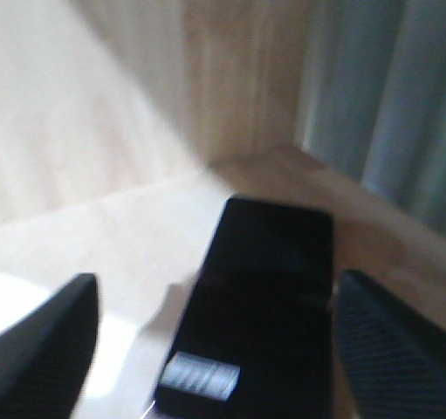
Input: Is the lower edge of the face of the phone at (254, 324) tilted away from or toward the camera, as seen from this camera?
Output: Toward the camera
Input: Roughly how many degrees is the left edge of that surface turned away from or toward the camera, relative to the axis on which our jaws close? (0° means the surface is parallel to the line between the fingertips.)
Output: 0 deg
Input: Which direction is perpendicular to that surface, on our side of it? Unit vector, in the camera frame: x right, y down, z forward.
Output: (0.04, -0.82, -0.58)
